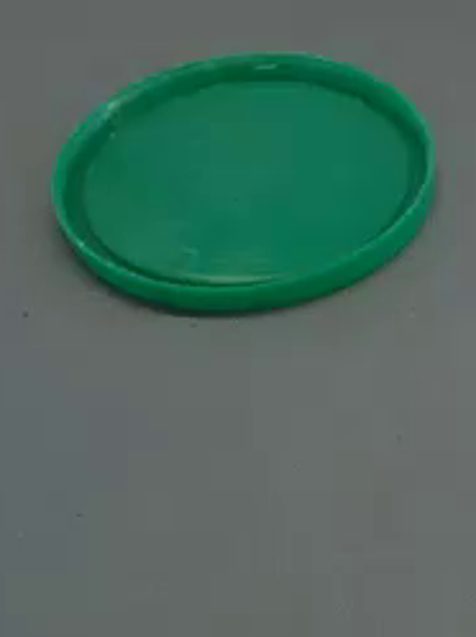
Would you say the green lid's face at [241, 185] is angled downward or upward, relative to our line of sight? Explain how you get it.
Normal (right, down, forward): (-0.18, -0.71, -0.68)
Result: up
